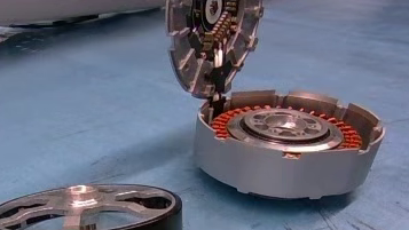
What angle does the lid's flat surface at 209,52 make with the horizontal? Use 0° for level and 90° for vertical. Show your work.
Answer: Normal (right, down, forward): [0.42, 0.23, -0.87]
Up: [0.08, -0.93, -0.35]
Result: 83°
